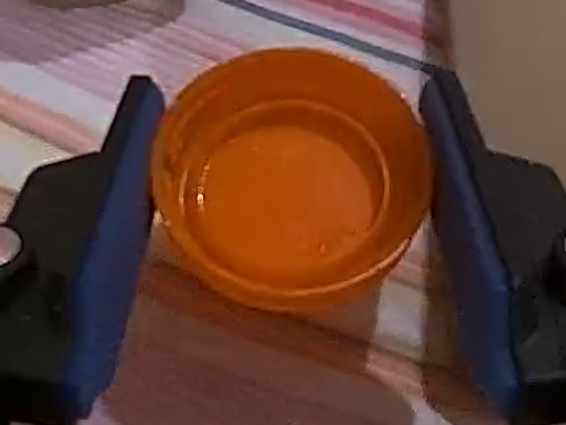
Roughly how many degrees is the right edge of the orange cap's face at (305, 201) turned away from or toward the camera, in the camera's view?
0 degrees

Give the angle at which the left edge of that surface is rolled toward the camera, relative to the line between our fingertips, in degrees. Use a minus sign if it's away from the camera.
-1

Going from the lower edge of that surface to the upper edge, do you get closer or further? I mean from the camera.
further

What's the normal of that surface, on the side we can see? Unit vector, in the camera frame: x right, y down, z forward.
[-0.03, -0.37, -0.93]

